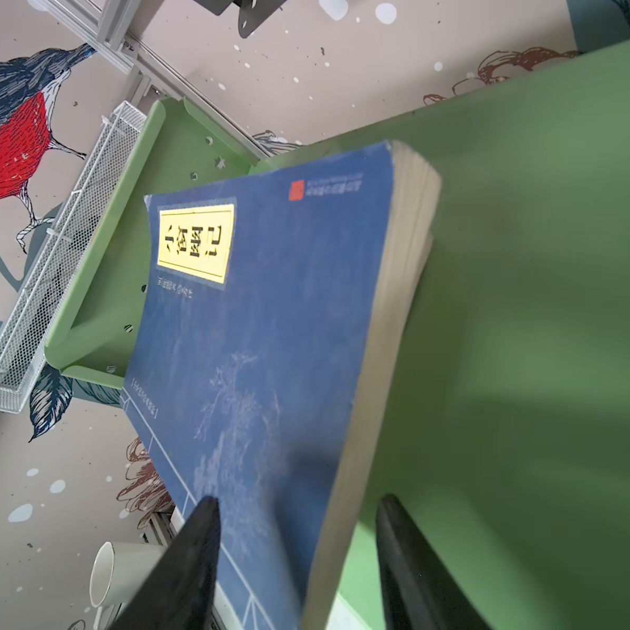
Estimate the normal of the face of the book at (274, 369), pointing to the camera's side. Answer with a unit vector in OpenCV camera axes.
x=-0.76, y=-0.13, z=-0.64

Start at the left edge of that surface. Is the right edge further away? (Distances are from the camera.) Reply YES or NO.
NO

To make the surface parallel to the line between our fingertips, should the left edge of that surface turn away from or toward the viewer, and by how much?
turn it 53° toward the viewer

